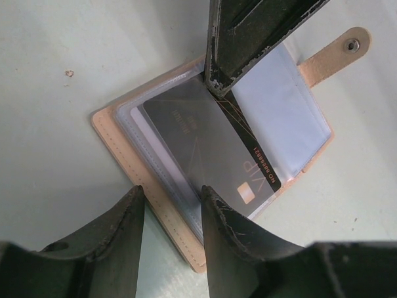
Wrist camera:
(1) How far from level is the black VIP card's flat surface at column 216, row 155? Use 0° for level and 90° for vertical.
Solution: 3°
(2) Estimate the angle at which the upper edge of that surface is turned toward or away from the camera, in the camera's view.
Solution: Away by 11°
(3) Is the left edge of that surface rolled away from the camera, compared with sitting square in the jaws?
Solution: No
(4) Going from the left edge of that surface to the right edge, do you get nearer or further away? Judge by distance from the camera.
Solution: Further away
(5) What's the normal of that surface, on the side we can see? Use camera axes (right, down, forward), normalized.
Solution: (0.44, -0.19, -0.88)
